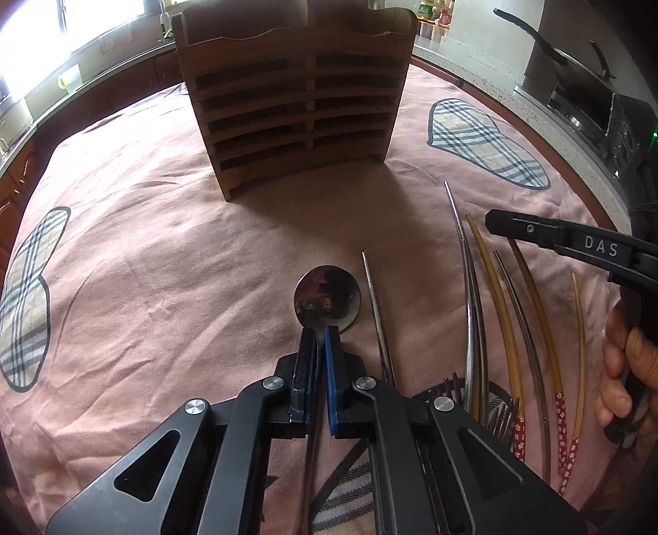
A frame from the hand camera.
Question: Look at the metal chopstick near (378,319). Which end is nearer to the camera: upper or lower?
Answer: the lower end

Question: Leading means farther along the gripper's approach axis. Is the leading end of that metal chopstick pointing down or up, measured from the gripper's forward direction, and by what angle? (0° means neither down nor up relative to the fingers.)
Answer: up by 46°

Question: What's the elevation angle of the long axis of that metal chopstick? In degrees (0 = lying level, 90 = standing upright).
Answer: 0°

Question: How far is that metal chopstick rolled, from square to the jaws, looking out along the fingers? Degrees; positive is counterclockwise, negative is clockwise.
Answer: 8

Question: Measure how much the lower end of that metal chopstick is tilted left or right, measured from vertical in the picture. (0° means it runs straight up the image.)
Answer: right by 11°

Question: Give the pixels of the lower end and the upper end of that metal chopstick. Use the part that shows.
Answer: (390,388) and (363,250)

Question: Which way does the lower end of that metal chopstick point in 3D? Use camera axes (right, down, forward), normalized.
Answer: x=0.12, y=0.87, z=-0.49

